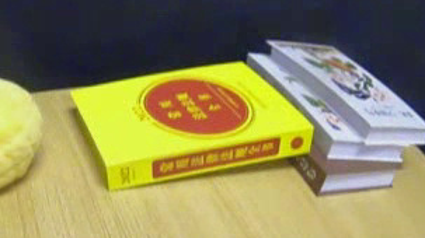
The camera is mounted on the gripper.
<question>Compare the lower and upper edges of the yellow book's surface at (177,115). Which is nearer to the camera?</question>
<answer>The lower edge</answer>
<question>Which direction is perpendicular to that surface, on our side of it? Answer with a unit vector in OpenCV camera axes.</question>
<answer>[0.06, -0.81, -0.58]</answer>
